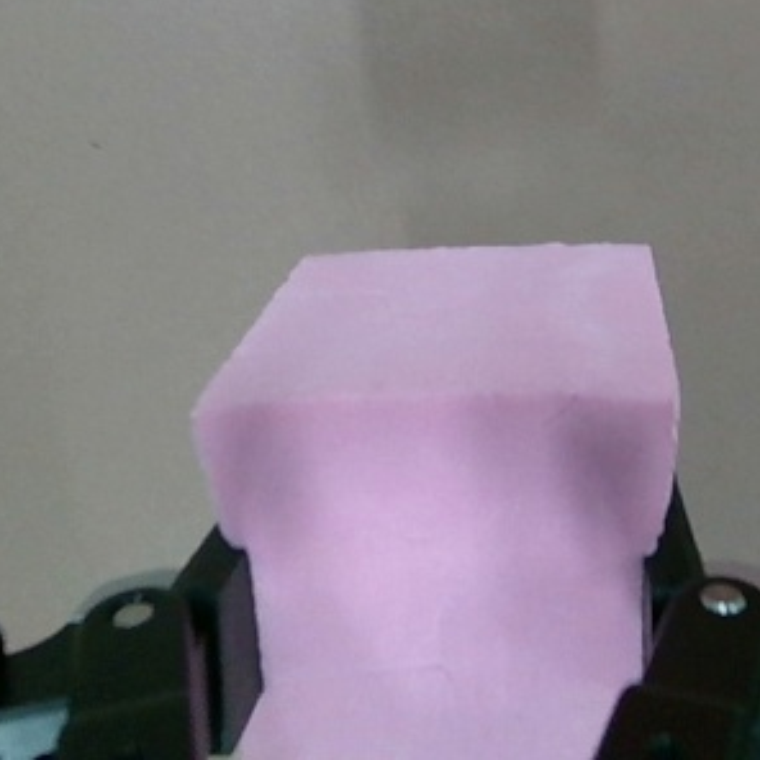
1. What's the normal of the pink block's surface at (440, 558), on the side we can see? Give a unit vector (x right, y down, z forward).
[-0.13, 0.41, -0.90]
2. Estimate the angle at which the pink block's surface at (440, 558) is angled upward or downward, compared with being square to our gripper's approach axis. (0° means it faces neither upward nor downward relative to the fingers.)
4 degrees down
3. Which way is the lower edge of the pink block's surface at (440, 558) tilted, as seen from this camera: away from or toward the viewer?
away
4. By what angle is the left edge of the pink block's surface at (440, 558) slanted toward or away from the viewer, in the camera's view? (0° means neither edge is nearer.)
5 degrees away
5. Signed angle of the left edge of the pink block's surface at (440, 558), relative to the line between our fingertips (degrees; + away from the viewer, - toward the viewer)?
0
